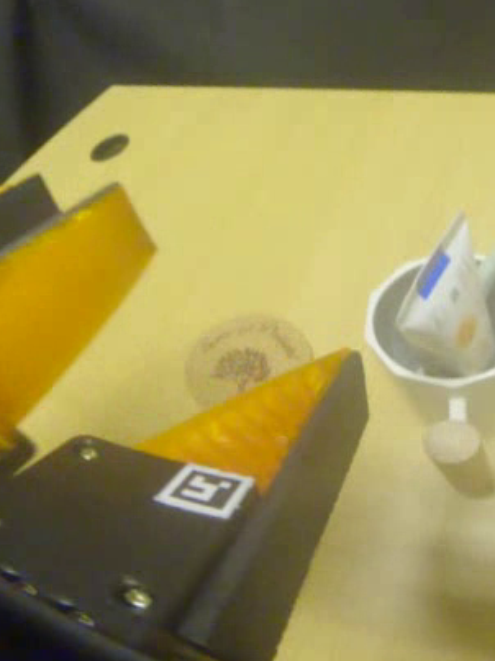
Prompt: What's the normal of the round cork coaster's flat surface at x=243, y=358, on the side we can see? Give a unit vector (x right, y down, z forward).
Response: [-0.40, -0.48, -0.78]

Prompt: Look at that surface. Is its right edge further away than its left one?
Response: Nope

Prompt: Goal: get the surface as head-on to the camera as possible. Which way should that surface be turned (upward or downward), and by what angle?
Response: Turn it 28 degrees downward

